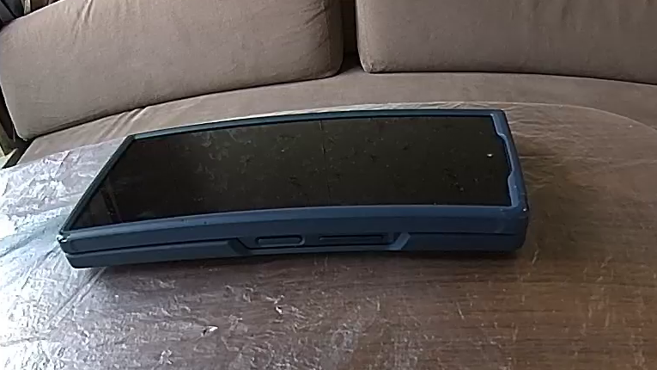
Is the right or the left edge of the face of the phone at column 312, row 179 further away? the left edge
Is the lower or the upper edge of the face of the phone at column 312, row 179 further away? the upper edge
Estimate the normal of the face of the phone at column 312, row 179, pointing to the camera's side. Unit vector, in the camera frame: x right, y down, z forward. x=-0.13, y=-0.81, z=-0.58
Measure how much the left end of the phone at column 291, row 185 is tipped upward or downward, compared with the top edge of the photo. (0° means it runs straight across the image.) downward by 4°
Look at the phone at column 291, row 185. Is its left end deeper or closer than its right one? deeper
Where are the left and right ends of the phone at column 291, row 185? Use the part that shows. column 56, row 214 and column 529, row 180
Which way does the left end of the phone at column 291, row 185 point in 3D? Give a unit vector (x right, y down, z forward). x=-0.99, y=0.04, z=0.16
